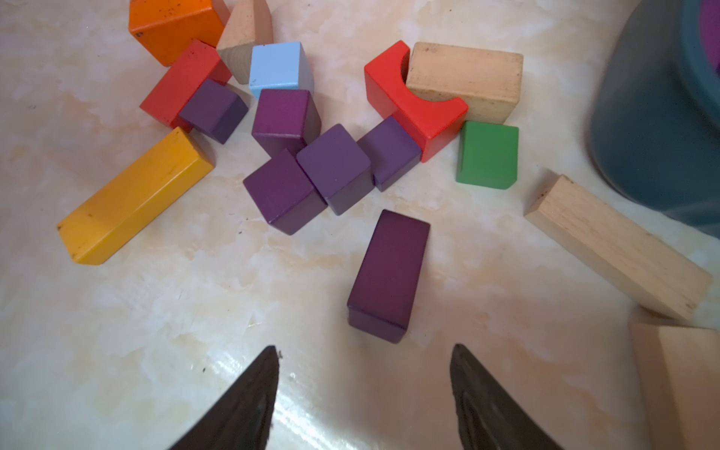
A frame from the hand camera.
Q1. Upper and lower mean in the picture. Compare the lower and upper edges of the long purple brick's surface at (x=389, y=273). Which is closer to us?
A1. the lower edge

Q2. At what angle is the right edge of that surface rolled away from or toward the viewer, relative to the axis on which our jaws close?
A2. 1° away from the viewer

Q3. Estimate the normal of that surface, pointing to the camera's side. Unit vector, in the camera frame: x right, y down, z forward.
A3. [0.01, -0.56, -0.83]

